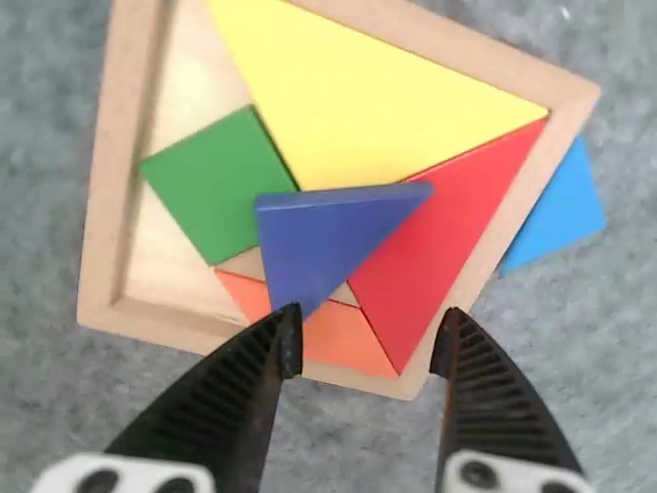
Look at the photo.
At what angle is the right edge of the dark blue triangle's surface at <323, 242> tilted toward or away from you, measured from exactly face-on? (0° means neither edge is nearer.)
3° away from me
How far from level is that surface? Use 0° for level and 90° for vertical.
4°
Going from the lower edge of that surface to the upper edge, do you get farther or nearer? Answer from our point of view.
Nearer
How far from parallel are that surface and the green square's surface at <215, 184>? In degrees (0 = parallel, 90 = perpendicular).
6°
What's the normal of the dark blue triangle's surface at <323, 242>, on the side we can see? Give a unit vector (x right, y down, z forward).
(0.06, 0.55, -0.83)
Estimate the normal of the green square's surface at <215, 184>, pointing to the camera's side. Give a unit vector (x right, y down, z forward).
(0.01, 0.47, -0.88)
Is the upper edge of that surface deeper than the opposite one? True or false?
False
